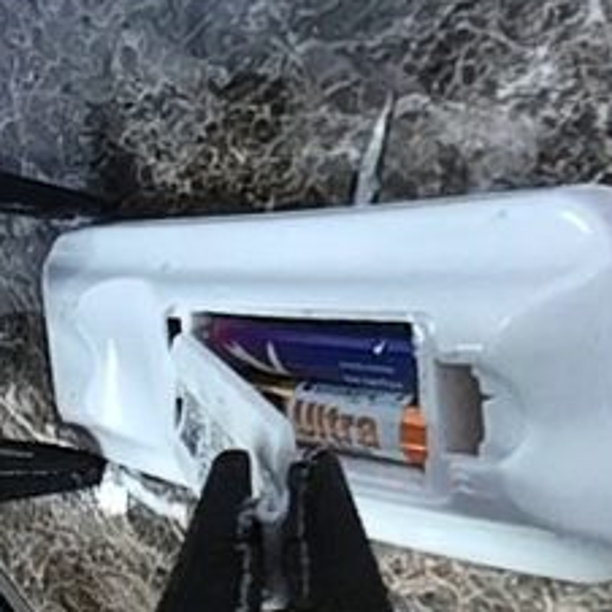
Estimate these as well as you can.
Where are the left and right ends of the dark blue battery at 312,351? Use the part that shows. 205,340 and 419,359
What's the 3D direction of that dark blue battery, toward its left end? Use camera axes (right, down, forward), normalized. x=-0.69, y=-0.03, z=0.73
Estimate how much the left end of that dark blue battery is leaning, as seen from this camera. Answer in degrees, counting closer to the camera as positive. -47
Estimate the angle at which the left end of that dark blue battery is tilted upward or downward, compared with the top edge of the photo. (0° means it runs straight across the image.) 5 degrees up.
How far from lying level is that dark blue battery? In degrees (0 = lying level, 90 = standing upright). 1 degree.
